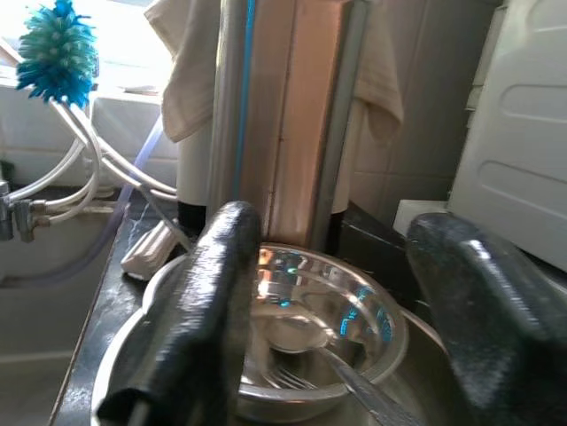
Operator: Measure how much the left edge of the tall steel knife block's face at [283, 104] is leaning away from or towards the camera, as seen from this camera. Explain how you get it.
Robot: Normal (right, down, forward): x=-0.03, y=0.31, z=-0.95
Result: 2° away
